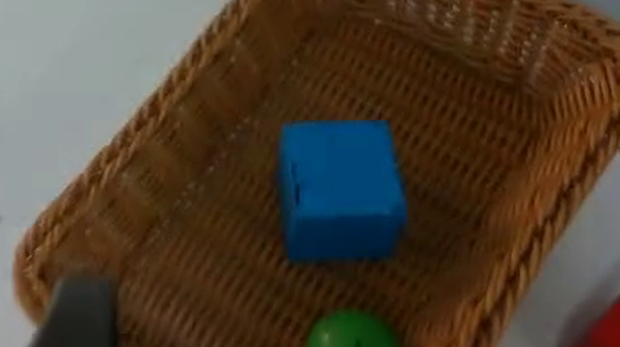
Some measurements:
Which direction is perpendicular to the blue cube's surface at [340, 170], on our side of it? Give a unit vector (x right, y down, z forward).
x=0.09, y=-0.46, z=-0.88

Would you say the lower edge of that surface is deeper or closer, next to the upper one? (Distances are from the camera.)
closer

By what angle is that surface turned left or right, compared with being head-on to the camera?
8° right

